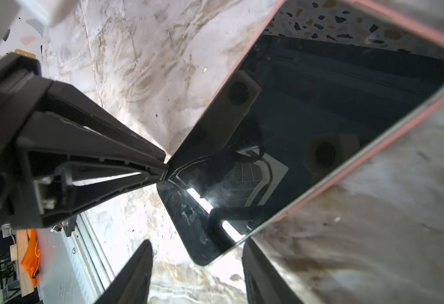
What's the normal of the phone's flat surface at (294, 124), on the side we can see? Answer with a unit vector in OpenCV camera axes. [-0.46, -0.04, -0.89]
